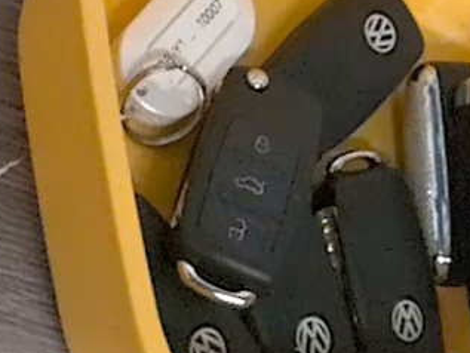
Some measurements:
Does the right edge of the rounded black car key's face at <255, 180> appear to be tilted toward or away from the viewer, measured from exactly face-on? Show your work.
Normal (right, down, forward): x=0.47, y=-0.43, z=-0.77
Result: away from the viewer
